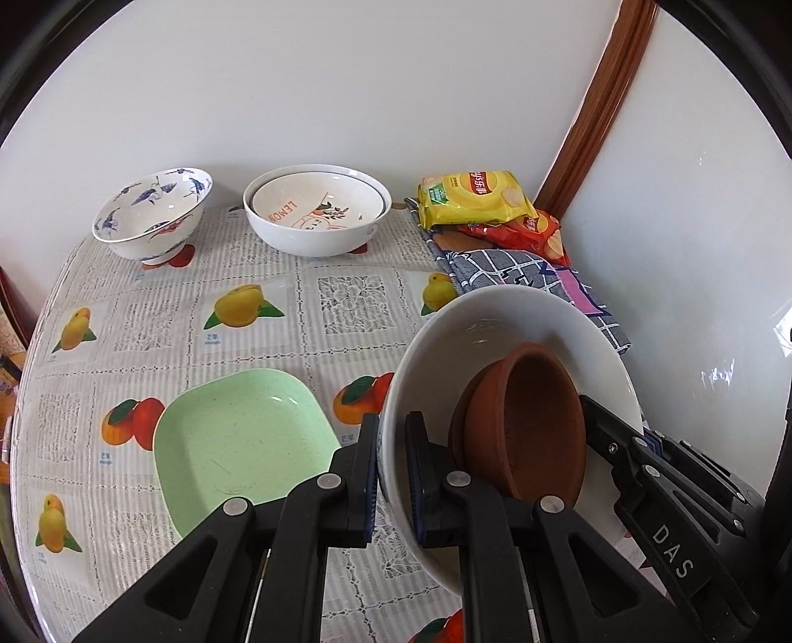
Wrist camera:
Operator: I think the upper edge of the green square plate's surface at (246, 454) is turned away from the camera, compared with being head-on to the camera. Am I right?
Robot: Yes
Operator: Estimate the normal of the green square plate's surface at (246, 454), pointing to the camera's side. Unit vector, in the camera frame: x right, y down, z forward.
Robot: (0.25, -0.61, -0.75)
